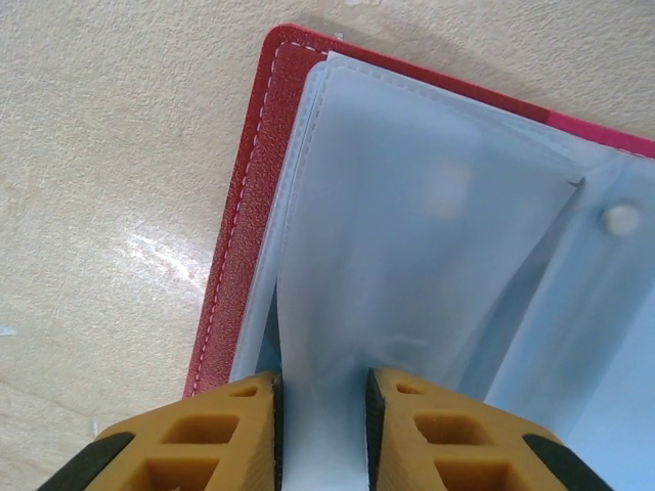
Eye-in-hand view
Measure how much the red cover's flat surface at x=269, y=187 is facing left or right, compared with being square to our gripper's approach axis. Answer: left by 6 deg
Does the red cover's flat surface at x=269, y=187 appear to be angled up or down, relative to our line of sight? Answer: down
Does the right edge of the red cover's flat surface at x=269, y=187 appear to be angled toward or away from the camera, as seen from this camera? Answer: toward the camera
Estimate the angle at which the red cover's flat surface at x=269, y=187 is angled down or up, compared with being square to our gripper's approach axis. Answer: up by 11 deg
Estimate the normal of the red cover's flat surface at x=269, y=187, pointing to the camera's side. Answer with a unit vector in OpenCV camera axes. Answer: (-0.10, 0.27, -0.96)
